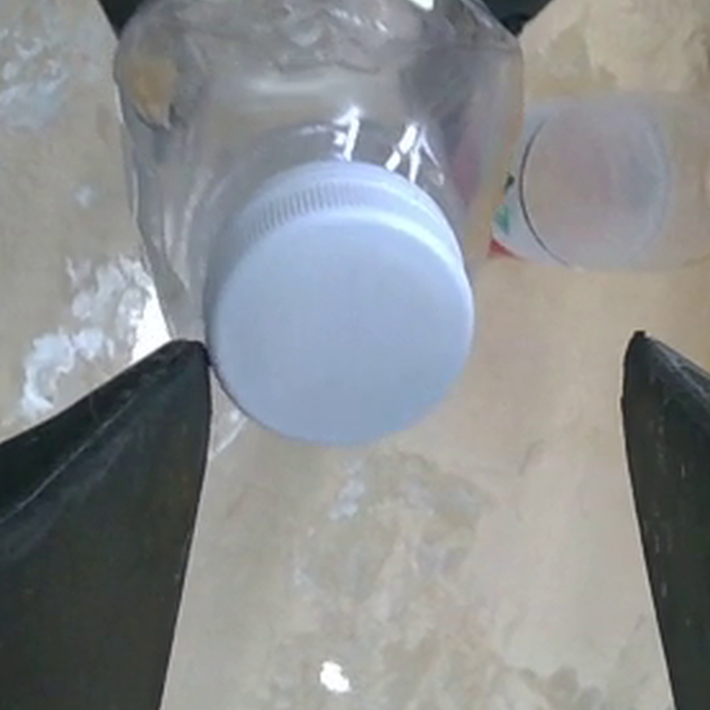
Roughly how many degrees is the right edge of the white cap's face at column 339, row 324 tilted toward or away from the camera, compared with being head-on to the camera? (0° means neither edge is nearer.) away by 2°
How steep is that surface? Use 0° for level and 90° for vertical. 24°
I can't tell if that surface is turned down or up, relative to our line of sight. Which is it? down
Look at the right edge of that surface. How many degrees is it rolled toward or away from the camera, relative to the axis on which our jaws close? away by 6°
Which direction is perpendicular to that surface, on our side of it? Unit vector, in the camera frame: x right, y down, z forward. x=0.04, y=0.42, z=-0.90
